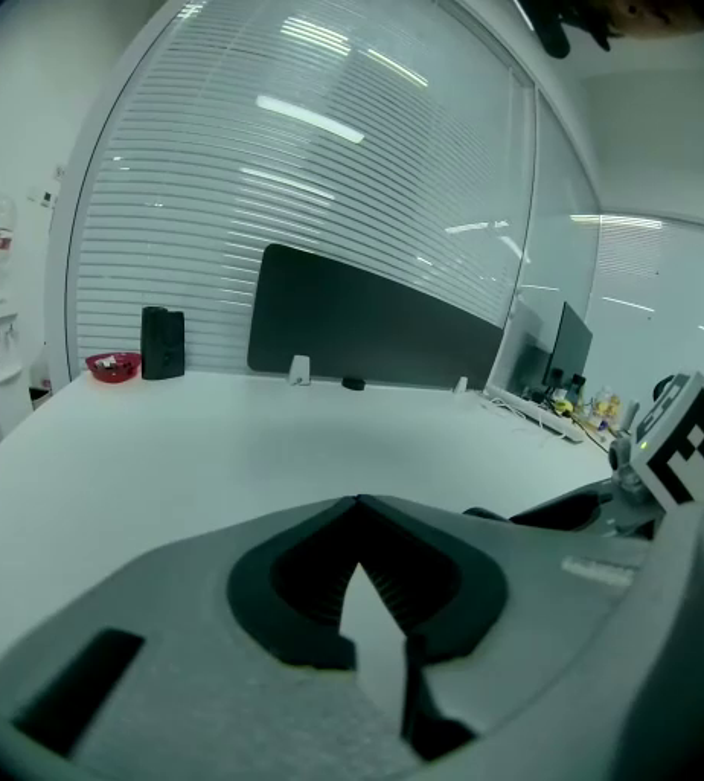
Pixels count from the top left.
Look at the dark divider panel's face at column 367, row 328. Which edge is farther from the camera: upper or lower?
lower
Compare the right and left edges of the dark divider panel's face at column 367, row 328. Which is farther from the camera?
right
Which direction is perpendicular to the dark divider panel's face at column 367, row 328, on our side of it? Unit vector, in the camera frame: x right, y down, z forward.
[0.42, 0.41, -0.81]
